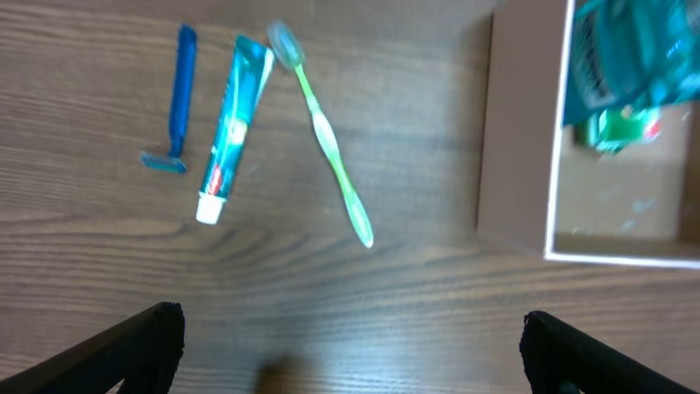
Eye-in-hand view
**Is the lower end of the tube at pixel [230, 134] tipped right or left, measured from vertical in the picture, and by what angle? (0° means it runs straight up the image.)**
16 degrees left.

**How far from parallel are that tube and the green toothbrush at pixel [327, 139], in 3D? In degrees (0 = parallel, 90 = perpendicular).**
38 degrees.

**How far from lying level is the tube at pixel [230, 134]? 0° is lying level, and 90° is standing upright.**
2 degrees.

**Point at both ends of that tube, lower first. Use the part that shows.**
[206, 223] and [257, 41]

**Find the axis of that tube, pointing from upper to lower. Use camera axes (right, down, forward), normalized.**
(-0.27, 0.96, 0.01)

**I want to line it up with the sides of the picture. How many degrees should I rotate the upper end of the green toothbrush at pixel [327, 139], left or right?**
Turn it 22 degrees right.

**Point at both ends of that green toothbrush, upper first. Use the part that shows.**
[278, 20] and [371, 246]

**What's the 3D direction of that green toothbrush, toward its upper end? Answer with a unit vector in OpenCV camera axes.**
(-0.38, -0.92, -0.08)

